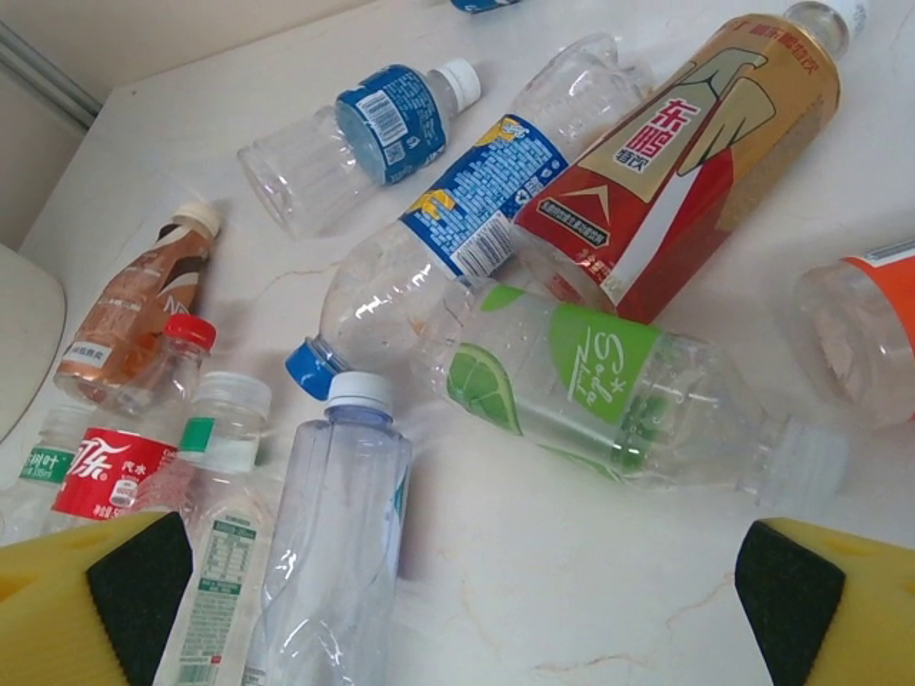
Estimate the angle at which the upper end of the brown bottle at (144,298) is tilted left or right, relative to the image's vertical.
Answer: 36° right
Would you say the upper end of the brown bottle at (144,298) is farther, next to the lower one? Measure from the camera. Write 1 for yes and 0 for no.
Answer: 1
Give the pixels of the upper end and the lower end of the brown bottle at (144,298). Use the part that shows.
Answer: (211,206) and (73,397)
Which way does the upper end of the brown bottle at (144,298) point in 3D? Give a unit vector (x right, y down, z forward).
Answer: x=0.18, y=-0.77, z=0.62
